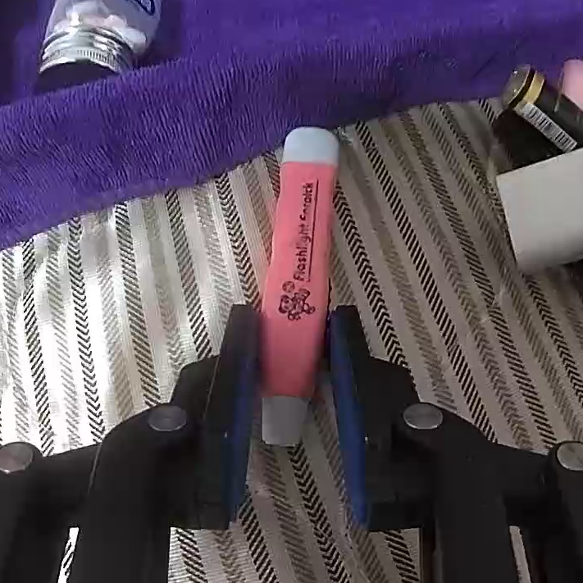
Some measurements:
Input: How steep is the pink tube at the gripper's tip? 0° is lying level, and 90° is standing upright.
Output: 1°.
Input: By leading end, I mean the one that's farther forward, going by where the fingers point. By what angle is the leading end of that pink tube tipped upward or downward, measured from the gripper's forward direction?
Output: 44° up.
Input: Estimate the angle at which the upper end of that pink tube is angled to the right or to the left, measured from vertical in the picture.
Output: 6° right.
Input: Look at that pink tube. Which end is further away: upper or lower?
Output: Upper.
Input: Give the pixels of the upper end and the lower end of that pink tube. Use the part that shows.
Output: 314,128 and 280,445
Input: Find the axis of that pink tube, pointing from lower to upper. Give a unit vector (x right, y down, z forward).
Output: (0.11, -0.94, 0.33)
